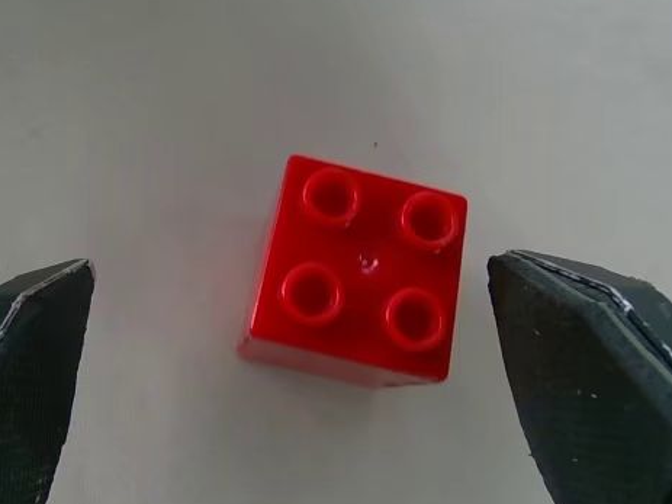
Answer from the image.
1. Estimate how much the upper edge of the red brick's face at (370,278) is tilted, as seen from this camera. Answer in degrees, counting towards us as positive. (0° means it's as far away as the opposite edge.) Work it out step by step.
Normal (right, down, forward): (0.16, -0.26, -0.95)
Result: -13
